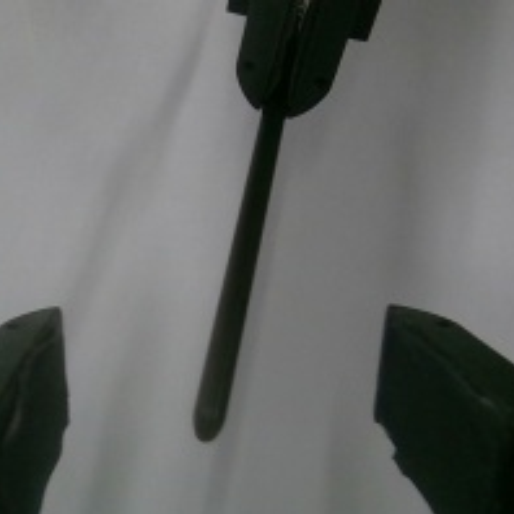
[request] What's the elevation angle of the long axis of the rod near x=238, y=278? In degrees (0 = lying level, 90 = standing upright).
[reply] 12 deg
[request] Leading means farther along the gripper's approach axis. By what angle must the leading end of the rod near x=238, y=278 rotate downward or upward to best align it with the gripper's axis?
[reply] turn it downward by 45 deg
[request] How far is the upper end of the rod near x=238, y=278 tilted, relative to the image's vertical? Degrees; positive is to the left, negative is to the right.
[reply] -12
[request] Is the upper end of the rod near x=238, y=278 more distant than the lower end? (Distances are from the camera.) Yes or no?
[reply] yes
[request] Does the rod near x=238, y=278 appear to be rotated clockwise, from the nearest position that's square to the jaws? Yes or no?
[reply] yes
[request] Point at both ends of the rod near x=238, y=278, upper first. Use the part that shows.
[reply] x=274, y=107 and x=204, y=440
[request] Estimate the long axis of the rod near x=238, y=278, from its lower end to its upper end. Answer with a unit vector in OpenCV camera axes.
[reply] x=0.15, y=-0.81, z=0.56
